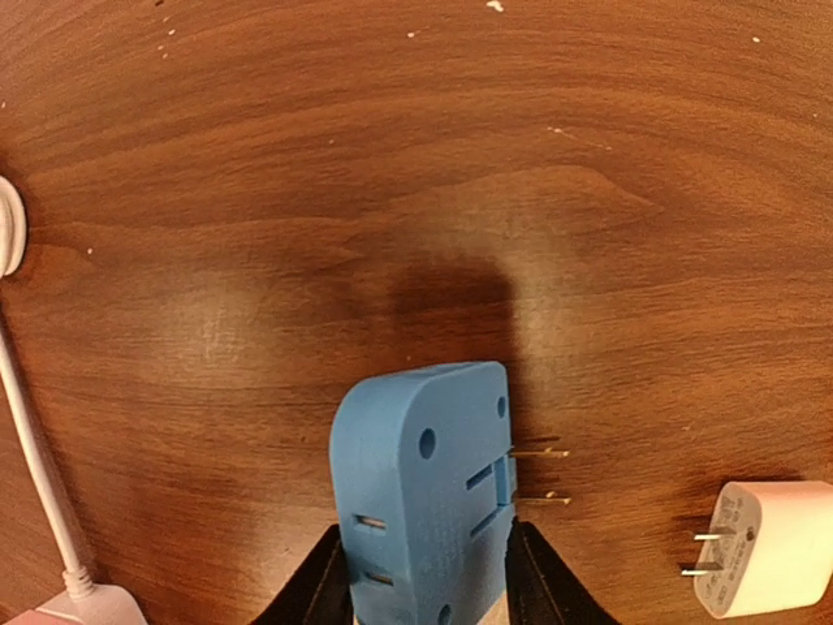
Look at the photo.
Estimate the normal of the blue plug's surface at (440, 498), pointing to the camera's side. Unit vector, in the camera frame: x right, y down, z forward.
[0.82, -0.08, -0.56]
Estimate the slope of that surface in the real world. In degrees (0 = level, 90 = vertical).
63 degrees
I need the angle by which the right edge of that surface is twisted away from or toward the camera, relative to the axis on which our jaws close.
57 degrees away from the camera
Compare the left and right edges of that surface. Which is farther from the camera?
the right edge
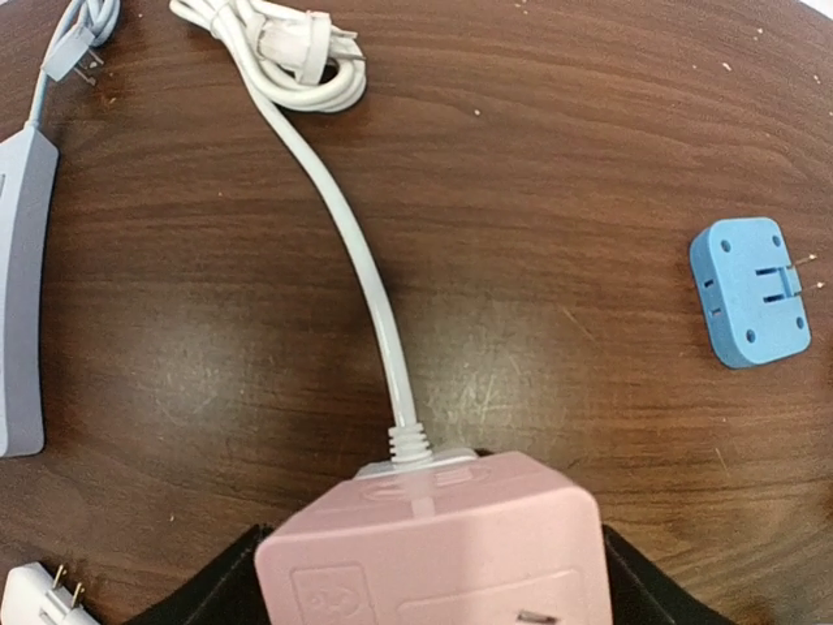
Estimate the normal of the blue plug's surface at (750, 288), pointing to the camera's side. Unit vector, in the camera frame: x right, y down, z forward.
[-0.02, -0.23, -0.97]
